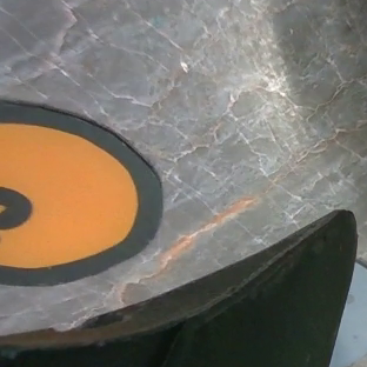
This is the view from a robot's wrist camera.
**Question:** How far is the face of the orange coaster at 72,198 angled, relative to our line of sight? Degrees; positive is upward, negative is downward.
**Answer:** -31

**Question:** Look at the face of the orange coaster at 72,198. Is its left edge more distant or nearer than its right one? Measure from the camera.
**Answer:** More distant.

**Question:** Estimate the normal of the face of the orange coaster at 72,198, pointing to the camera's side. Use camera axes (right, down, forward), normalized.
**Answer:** (-0.22, 0.47, -0.86)

